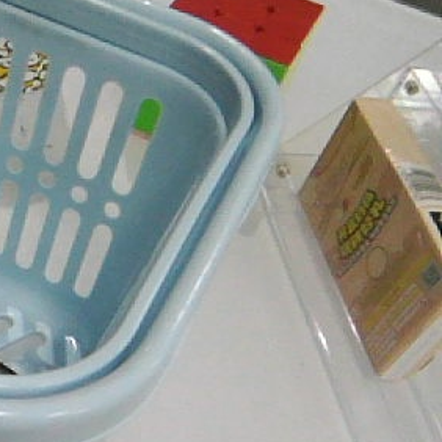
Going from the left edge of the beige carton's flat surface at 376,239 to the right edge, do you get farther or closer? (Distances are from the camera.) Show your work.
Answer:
Normal (right, down, forward): [-0.91, -0.07, -0.41]
Result: Closer
